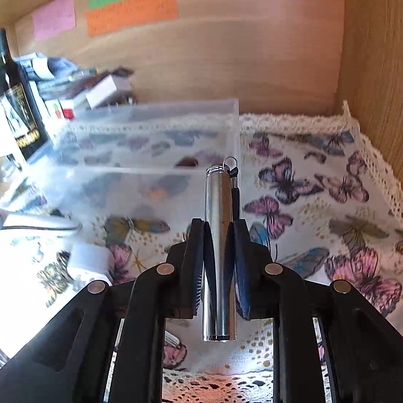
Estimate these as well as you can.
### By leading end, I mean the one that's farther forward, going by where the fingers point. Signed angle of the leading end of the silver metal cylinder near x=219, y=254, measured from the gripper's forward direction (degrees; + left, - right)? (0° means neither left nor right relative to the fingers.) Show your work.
Ends: upper x=218, y=165; lower x=219, y=341
Axis, lower to upper (right, down, forward): x=0.04, y=-0.85, z=0.53
Fingers: x=0.06, y=-0.38, z=0.92
Result: 0

